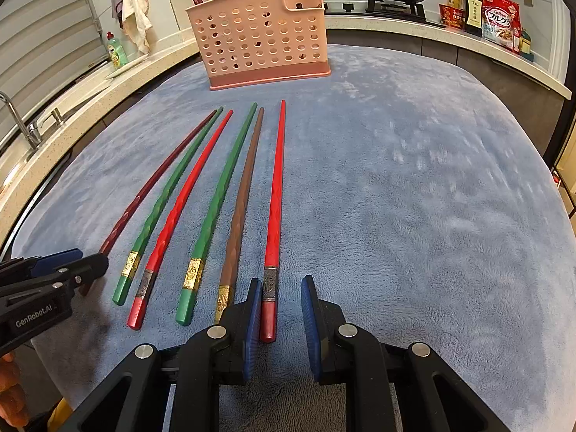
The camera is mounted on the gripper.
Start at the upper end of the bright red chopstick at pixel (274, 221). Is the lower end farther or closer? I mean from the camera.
closer
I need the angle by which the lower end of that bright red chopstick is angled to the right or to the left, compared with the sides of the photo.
to the left by 4°
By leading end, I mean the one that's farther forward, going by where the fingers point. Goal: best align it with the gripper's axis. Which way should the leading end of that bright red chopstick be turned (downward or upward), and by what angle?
turn it downward by 39°
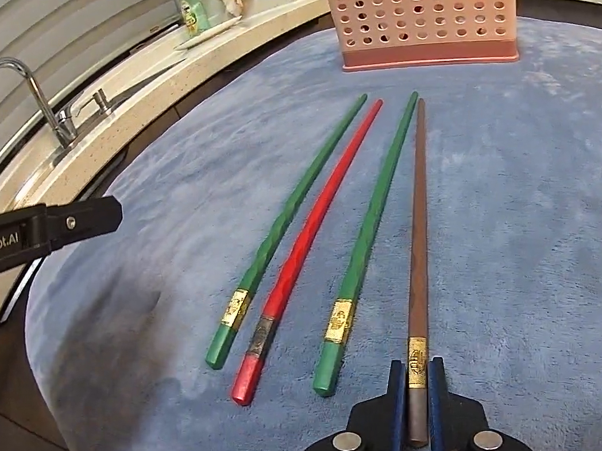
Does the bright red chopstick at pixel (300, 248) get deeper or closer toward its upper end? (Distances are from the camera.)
deeper
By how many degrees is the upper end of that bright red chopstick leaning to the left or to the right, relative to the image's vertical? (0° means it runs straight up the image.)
to the right by 25°
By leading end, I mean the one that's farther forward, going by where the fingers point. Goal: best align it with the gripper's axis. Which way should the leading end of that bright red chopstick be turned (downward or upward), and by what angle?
turn it downward by 40°
